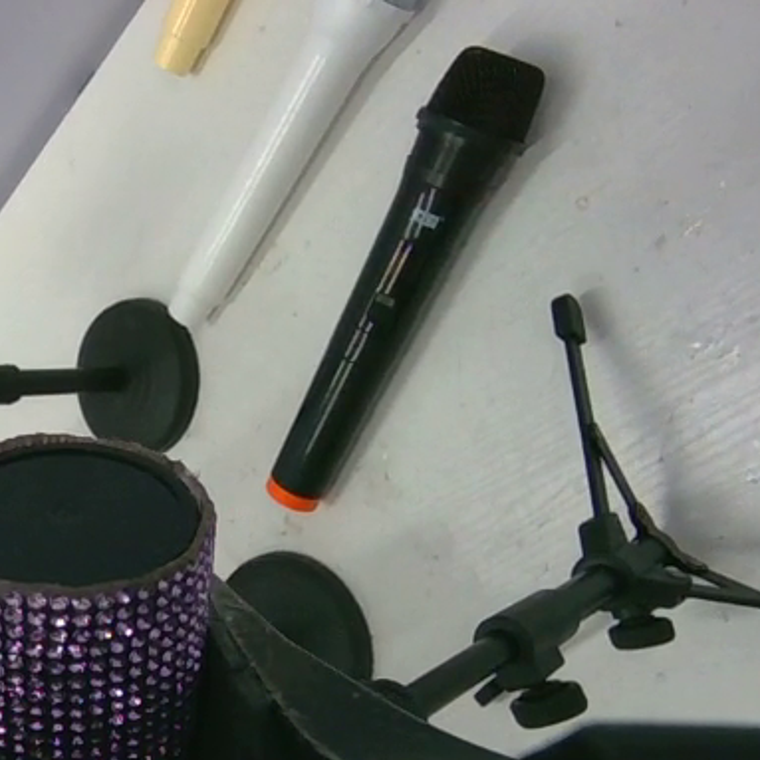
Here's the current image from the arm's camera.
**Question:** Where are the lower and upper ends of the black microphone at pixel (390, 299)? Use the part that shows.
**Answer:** (289, 506) and (509, 56)

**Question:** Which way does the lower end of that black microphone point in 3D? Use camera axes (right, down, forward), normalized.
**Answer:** (-0.40, 0.84, 0.36)

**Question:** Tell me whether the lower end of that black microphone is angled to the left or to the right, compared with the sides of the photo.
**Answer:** left

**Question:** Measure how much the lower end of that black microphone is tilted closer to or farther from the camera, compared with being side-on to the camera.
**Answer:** 18 degrees farther

